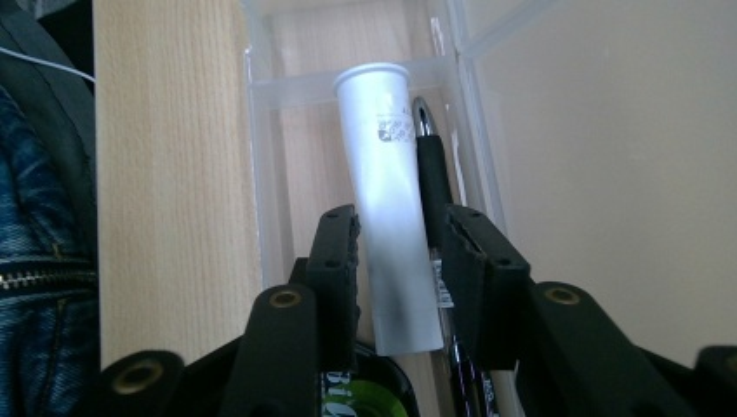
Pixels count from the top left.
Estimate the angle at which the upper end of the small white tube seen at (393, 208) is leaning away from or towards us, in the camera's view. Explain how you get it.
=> Ends: upper (374, 64); lower (411, 352)
Axis, lower to upper (right, down, forward): (-0.12, -0.99, 0.10)
Result: 6° away from us.
